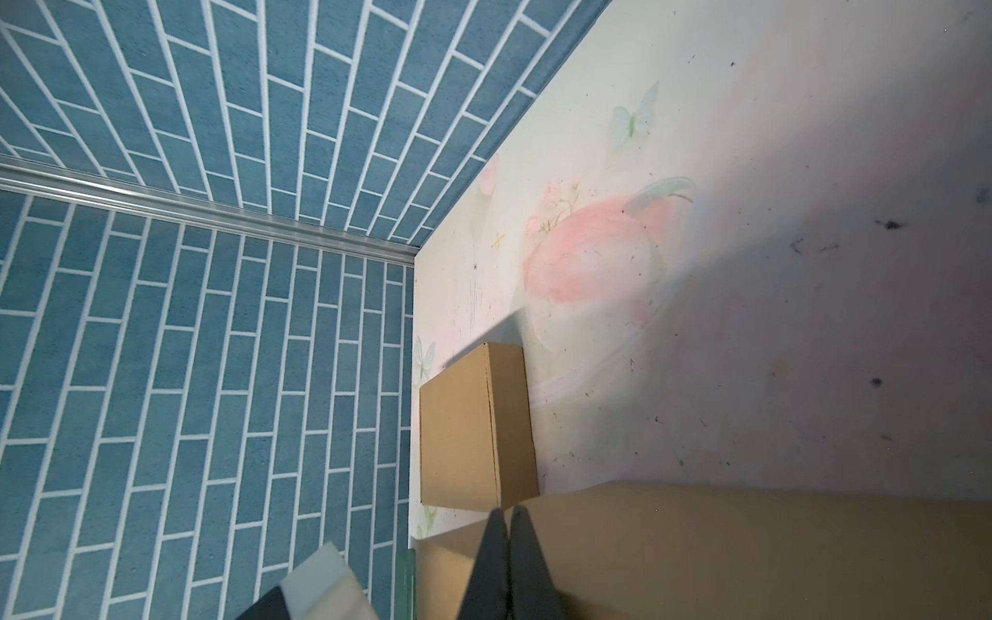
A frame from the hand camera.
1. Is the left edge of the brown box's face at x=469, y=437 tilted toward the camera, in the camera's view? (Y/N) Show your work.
Normal (right, down, forward): x=-0.86, y=-0.11, z=-0.50
Result: N
